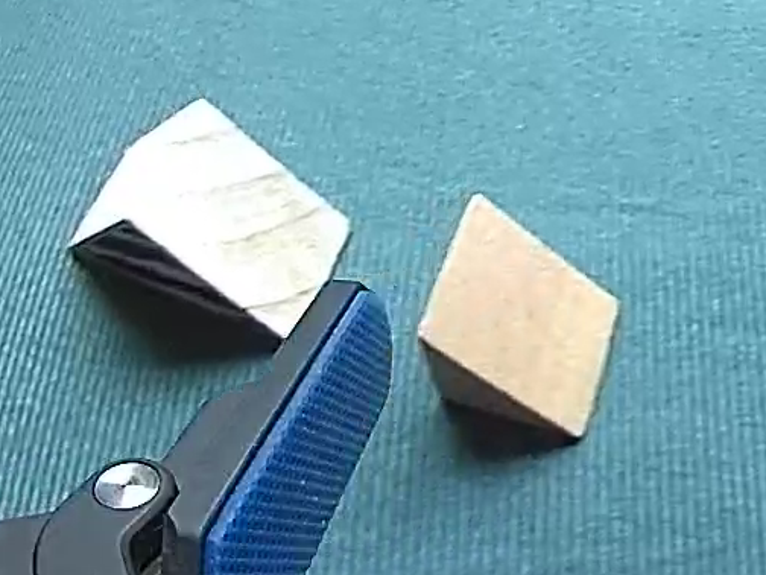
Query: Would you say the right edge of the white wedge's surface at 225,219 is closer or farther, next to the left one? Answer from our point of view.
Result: Farther.
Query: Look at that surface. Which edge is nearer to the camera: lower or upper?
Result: The lower edge.
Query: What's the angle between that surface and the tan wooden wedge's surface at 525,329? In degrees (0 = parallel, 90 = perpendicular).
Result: 1°.
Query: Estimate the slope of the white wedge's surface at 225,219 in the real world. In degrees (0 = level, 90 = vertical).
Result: 45°.
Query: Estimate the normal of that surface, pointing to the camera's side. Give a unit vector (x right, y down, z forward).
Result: (0.56, -0.14, -0.82)
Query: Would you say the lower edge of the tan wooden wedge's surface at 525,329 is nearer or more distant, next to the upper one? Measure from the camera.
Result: Nearer.
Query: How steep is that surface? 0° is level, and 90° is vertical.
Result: 43°.
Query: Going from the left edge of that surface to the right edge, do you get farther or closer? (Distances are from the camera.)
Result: Farther.
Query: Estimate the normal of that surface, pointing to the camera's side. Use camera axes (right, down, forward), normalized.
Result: (0.54, -0.15, -0.83)
